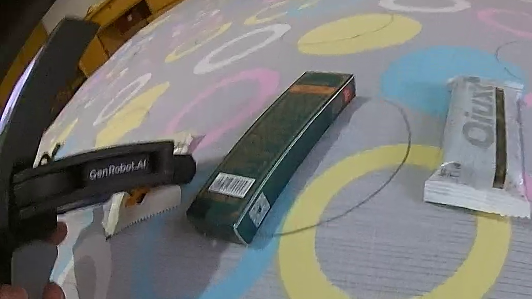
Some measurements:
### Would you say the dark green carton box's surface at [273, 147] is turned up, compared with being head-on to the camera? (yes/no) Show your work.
Normal (right, down, forward): x=-0.34, y=-0.71, z=-0.62
Result: yes

